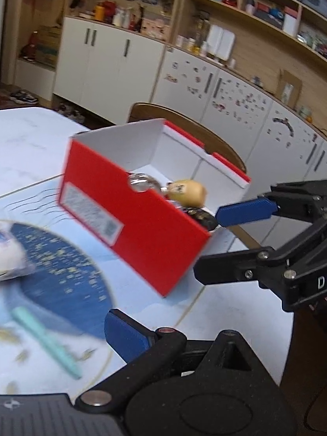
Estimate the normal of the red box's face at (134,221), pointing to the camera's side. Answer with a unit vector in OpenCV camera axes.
x=-0.45, y=0.33, z=-0.83
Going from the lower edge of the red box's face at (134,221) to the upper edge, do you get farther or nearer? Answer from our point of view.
nearer
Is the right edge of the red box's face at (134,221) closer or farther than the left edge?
closer
